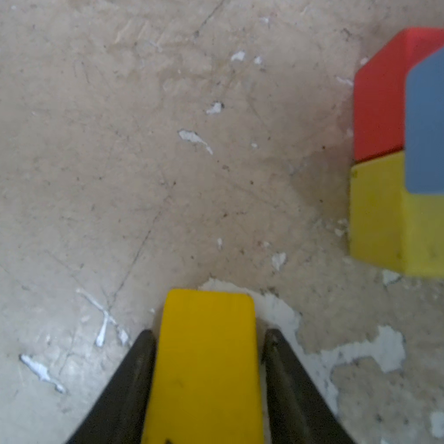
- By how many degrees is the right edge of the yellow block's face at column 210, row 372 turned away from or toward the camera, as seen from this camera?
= Away by 2 deg.
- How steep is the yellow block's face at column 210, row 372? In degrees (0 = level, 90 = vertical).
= 34 deg.
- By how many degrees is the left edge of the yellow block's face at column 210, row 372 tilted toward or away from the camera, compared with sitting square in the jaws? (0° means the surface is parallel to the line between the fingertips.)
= Toward by 1 deg.
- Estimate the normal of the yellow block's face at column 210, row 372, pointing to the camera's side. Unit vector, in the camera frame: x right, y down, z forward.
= (0.06, -0.51, -0.86)
